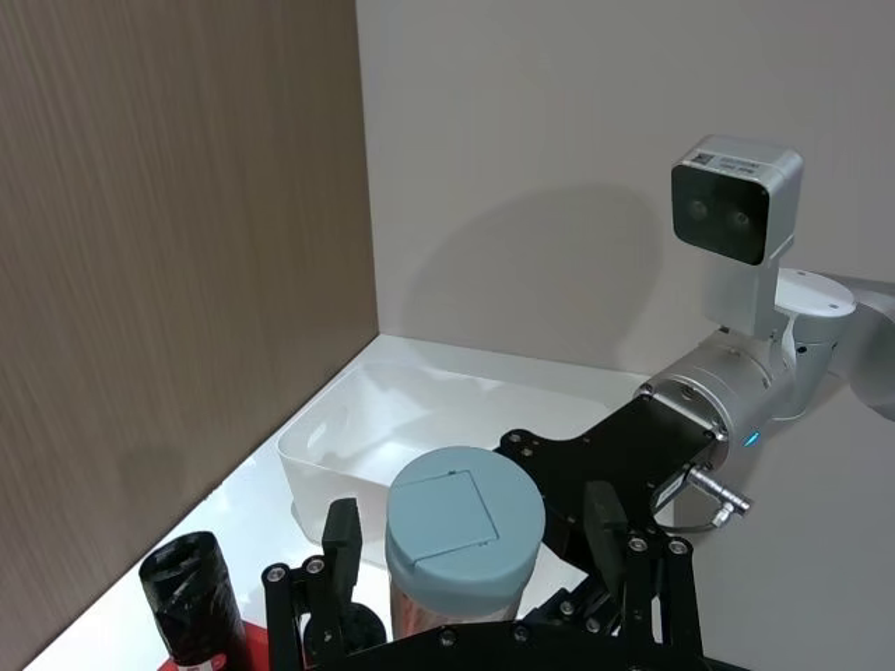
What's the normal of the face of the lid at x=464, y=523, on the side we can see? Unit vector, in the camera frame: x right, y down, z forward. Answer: x=0.03, y=-0.82, z=-0.57
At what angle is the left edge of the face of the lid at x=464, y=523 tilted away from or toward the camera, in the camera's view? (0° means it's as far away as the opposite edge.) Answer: toward by 4°
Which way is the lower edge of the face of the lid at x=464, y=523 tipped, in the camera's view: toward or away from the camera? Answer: toward
